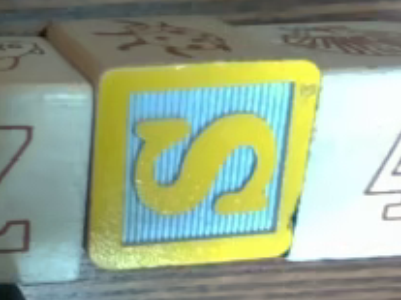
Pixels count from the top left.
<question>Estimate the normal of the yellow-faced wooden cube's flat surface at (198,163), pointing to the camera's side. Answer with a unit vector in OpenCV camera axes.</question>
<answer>x=0.46, y=0.32, z=-0.83</answer>
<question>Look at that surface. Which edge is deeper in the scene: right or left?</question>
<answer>The right edge.</answer>
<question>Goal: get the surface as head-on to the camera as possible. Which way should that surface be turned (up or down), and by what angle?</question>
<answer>Turn it 22 deg up.</answer>
